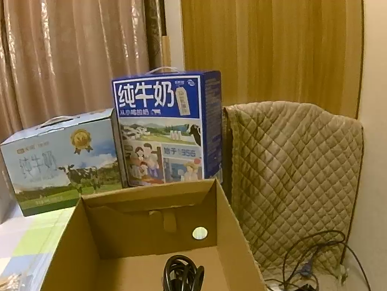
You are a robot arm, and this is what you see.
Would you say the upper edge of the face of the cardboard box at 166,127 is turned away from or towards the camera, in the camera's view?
Towards the camera.
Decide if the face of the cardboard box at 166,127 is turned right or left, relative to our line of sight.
Left.
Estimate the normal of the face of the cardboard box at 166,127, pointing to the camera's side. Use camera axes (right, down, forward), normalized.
(-0.43, 0.29, -0.85)
